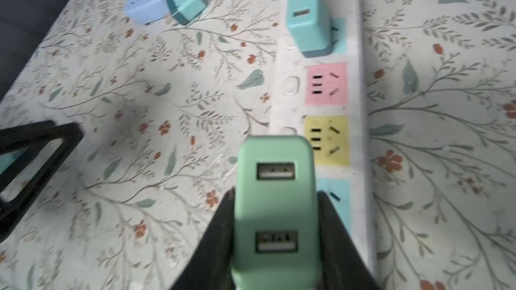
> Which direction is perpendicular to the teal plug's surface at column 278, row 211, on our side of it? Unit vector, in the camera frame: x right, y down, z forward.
(-0.11, -0.14, -0.98)
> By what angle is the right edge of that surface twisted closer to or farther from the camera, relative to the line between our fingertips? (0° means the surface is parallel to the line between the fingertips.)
3° closer
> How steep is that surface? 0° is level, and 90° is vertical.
21°
